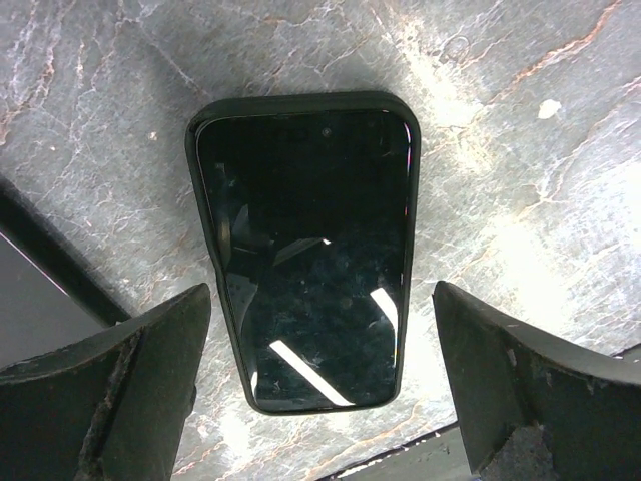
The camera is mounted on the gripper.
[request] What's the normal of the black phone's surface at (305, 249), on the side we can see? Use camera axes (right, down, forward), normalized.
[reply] [0.05, 0.52, -0.86]
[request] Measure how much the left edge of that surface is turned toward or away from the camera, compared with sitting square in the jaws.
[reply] toward by 4°
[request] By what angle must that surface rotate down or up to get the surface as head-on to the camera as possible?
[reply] turn it up by 32°
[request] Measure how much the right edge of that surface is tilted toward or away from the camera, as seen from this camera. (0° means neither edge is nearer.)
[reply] away by 2°
